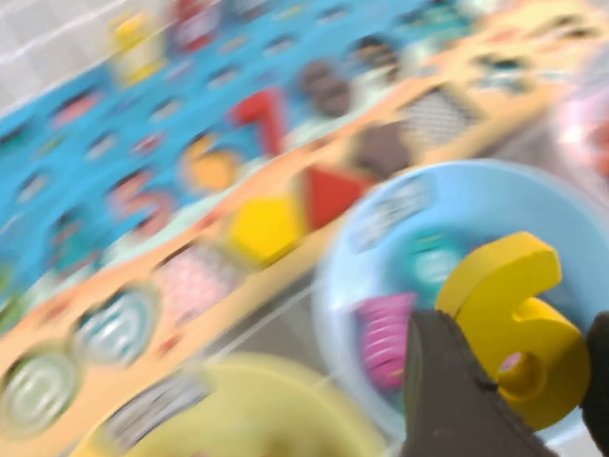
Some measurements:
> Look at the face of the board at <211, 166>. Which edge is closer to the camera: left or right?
right
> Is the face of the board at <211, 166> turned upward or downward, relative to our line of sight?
up
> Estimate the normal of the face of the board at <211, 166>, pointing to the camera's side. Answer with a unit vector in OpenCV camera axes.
(-0.09, -0.50, -0.86)
